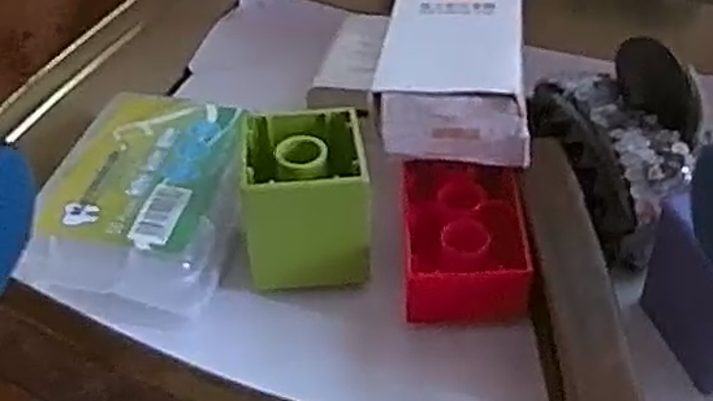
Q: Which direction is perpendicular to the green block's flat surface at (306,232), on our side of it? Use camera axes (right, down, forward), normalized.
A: (0.12, 0.66, -0.75)
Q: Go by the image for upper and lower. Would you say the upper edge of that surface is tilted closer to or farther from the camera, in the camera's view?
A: closer
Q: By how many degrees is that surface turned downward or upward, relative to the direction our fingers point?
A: 6° down
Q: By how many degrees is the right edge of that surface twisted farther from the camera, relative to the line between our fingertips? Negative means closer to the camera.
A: 6
